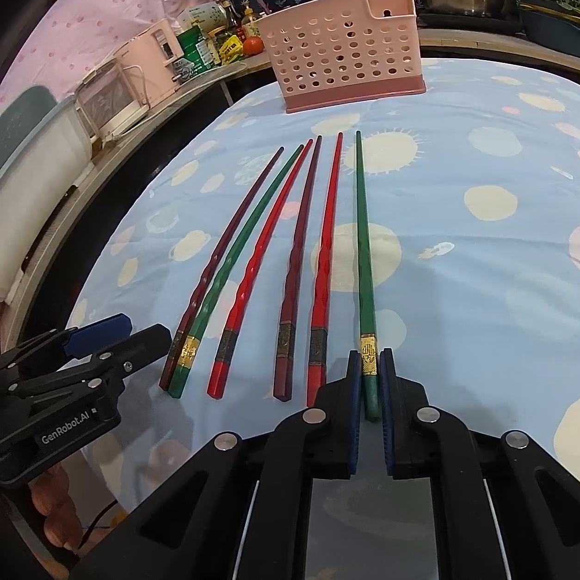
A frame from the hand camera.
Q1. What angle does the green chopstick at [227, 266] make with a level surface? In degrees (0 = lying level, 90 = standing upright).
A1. 0 deg

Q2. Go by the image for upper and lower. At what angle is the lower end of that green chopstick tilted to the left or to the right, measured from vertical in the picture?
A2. 27 deg to the left

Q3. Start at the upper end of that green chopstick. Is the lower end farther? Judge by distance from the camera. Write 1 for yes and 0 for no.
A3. 0

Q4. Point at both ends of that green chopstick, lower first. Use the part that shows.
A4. [173, 397] and [302, 145]

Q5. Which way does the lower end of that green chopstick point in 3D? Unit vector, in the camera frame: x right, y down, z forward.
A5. [-0.34, 0.85, -0.41]

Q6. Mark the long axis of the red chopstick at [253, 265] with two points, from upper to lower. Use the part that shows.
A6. [312, 139] and [213, 398]

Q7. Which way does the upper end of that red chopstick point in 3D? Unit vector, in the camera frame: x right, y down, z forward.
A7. [0.25, -0.86, 0.46]

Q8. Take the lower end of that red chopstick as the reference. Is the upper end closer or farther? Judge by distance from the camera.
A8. farther

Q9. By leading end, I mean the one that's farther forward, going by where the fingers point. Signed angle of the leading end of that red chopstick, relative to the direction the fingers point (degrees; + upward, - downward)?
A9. 44

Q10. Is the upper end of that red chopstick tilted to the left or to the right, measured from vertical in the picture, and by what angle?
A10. 21 deg to the right

